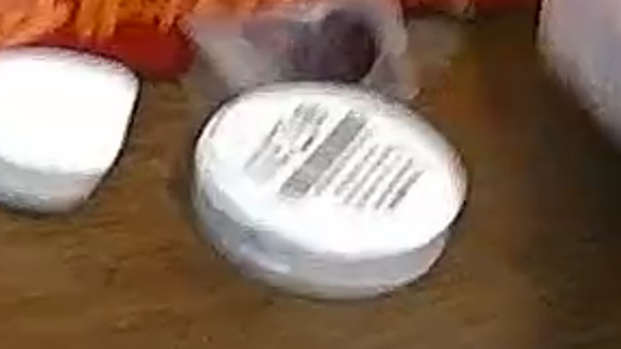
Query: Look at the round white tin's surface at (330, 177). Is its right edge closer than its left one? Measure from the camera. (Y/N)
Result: N
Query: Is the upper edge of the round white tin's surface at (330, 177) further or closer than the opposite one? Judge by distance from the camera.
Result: Further
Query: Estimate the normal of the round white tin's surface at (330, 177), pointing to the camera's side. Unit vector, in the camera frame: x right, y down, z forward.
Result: x=0.19, y=-0.76, z=-0.62
